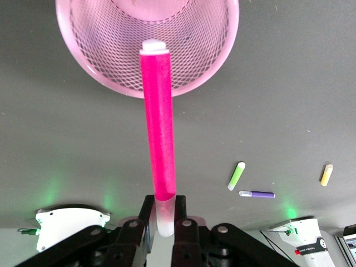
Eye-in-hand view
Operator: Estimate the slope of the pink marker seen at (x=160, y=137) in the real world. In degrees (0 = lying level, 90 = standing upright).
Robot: 23 degrees
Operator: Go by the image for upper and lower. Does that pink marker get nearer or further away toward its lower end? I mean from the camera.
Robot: Further away
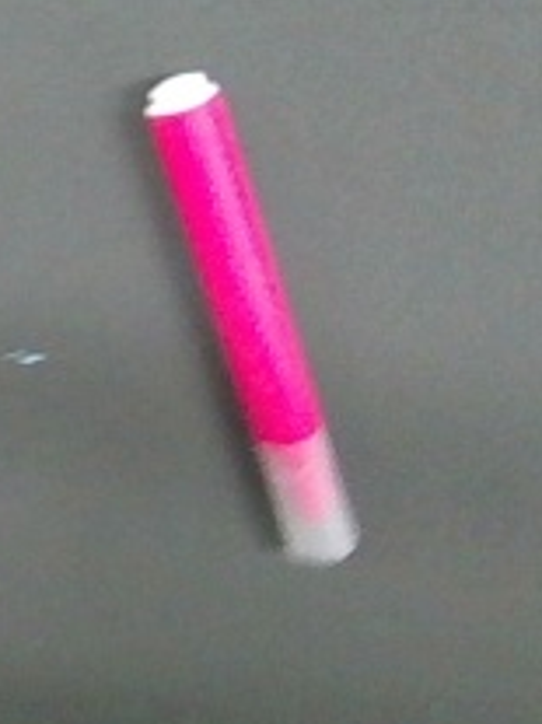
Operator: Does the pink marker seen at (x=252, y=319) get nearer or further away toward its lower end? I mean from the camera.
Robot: Further away
